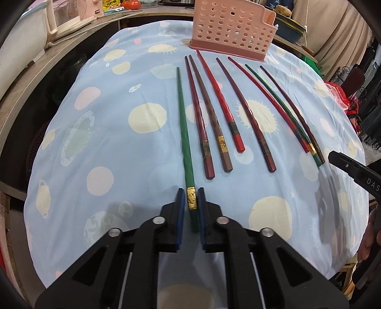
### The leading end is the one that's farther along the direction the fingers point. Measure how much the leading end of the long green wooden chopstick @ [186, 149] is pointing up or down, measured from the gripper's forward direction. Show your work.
Ends: upper [177, 67]; lower [195, 232]
Axis, lower to upper (right, down, forward): [-0.11, -0.88, 0.45]
Fingers: [-0.01, -0.27, 0.96]
Result: 47 degrees up

